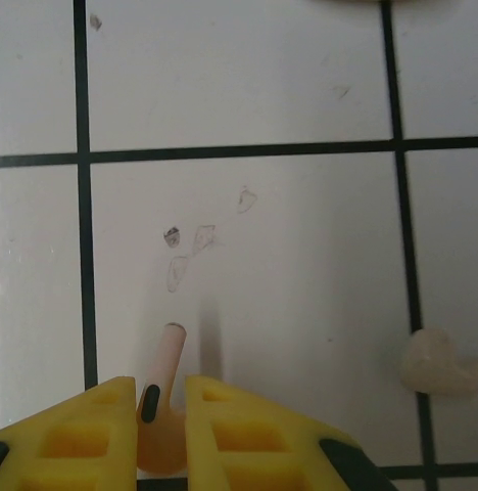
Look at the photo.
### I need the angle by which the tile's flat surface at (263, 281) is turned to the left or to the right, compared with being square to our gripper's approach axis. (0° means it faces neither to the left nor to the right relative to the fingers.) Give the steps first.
Normal (right, down, forward): x=0.21, y=-0.09, z=-0.97
Fingers: x=-0.19, y=-0.44, z=0.88
Result: to the right by 1°

